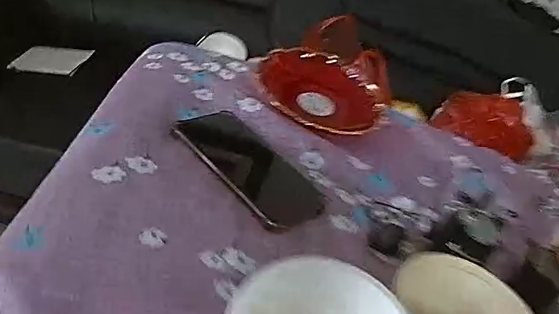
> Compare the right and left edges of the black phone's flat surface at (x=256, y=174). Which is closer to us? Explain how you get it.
Normal (right, down, forward): x=0.32, y=-0.76, z=-0.56
Result: The left edge
